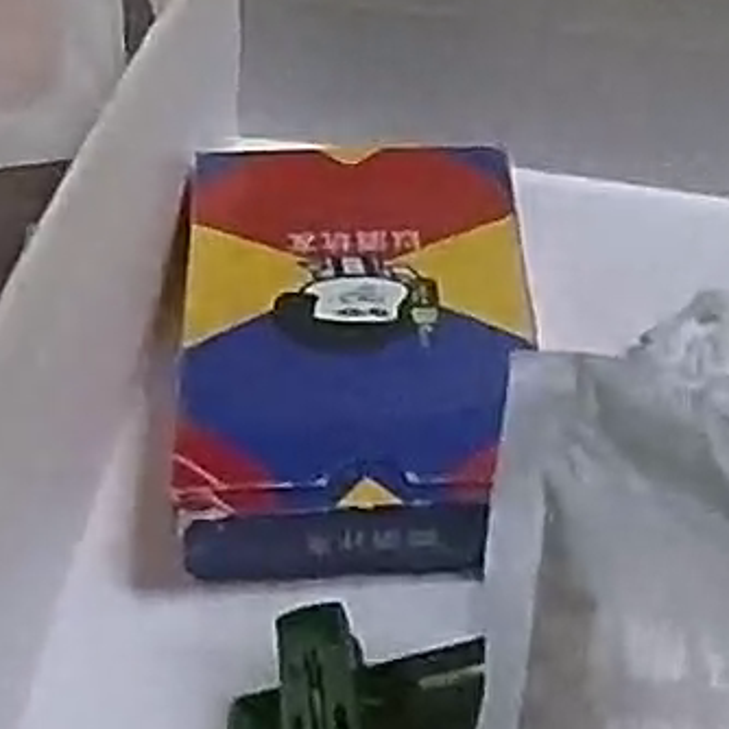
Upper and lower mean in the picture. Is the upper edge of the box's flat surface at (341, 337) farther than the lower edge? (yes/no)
Yes

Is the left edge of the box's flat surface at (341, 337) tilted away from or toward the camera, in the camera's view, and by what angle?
0°

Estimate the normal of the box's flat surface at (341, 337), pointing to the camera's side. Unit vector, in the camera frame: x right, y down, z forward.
(0.00, -0.74, -0.68)

